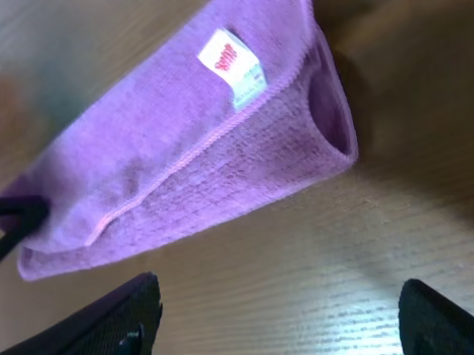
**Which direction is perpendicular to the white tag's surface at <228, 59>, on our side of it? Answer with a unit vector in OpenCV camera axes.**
(-0.57, 0.29, -0.77)

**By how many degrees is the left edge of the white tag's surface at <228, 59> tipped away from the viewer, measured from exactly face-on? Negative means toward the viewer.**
36

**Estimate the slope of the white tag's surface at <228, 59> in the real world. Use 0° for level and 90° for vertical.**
18 degrees.

